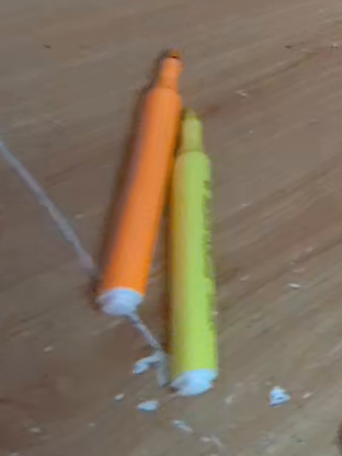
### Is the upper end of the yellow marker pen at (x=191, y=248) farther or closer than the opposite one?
Farther

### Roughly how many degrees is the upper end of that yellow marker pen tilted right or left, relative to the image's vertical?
1° left

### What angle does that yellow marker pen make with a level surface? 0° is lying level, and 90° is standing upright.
0°

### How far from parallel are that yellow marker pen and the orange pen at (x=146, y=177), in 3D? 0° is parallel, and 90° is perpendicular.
9°

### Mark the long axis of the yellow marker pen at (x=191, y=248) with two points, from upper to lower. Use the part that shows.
(x=189, y=112) and (x=193, y=394)

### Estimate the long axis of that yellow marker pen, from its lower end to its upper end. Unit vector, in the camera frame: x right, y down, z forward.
x=-0.05, y=-0.89, z=0.46

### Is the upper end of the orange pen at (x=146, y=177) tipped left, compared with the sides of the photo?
No

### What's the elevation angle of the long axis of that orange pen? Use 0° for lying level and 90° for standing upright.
0°

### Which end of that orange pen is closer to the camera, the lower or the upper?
Lower

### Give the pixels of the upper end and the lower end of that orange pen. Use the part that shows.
(x=174, y=50) and (x=117, y=315)

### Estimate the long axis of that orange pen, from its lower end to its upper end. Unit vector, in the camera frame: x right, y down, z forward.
x=0.10, y=-0.88, z=0.46

